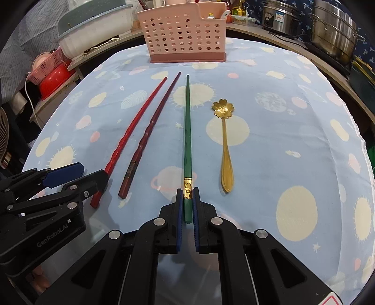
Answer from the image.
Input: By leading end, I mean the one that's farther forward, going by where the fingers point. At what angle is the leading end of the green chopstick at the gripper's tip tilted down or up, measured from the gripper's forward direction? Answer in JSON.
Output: {"direction": "up", "degrees": 43}
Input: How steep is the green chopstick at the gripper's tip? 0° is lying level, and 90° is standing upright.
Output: 1 degree
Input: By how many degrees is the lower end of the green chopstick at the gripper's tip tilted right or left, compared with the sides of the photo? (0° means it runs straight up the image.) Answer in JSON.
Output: {"direction": "none", "degrees": 0}
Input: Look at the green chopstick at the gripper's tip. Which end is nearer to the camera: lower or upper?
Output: Lower
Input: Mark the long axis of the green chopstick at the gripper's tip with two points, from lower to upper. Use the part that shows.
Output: x=188, y=223 and x=187, y=74
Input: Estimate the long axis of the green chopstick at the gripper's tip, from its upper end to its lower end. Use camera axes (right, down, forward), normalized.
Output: x=0.00, y=0.83, z=-0.56
